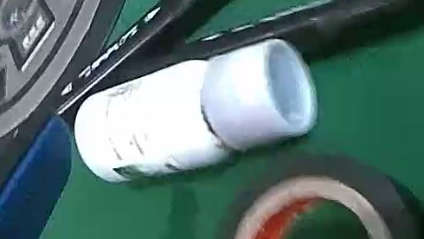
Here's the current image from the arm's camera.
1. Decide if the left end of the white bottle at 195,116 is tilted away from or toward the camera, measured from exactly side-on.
Away.
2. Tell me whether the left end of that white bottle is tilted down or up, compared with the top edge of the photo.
Down.
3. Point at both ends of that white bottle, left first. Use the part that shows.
78,151 and 310,77
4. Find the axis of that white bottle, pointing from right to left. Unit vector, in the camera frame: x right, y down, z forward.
x=-0.83, y=0.27, z=0.50
